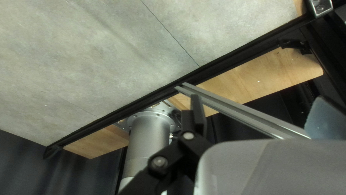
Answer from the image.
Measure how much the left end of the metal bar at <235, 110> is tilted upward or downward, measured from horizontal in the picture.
Up by 25°.

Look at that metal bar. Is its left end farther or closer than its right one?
Farther.

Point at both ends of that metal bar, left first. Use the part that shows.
<176, 83> and <308, 144>

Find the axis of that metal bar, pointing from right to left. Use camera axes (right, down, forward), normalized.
x=-0.55, y=-0.32, z=0.77

